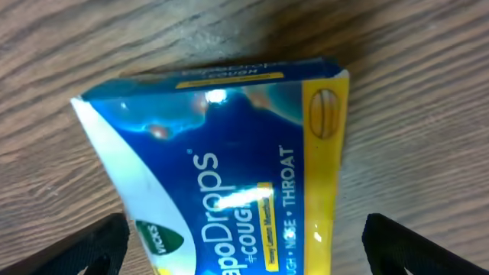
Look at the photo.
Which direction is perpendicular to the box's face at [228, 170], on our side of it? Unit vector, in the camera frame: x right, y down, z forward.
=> x=-0.05, y=0.44, z=-0.90
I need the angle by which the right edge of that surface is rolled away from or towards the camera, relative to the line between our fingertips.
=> 3° towards the camera
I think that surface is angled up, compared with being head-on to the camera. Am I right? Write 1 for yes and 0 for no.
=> 0
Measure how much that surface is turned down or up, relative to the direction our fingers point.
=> 1° down
